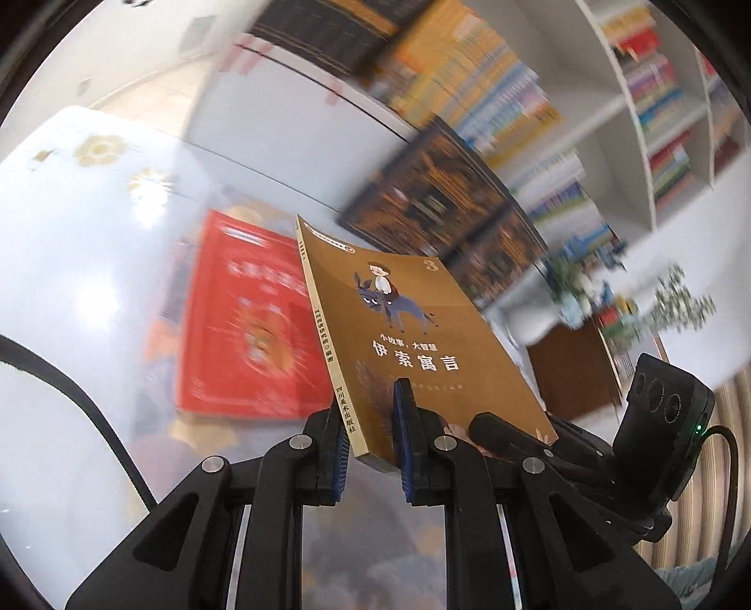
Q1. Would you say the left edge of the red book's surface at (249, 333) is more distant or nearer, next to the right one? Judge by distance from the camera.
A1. Nearer.

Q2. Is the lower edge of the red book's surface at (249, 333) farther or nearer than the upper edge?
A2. Nearer.

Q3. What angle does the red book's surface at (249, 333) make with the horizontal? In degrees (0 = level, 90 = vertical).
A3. 1°.

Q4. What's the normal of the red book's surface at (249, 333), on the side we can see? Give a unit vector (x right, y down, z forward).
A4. [0.65, -0.51, -0.56]

